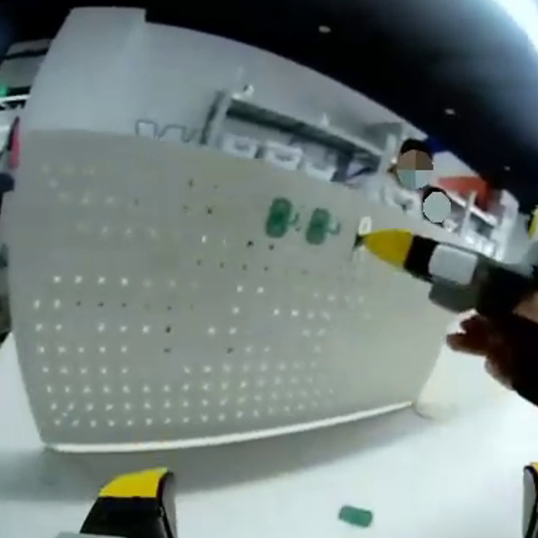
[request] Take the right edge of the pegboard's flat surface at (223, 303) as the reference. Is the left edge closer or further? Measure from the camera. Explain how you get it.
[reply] Normal (right, down, forward): (0.37, 0.28, -0.89)
Result: Closer
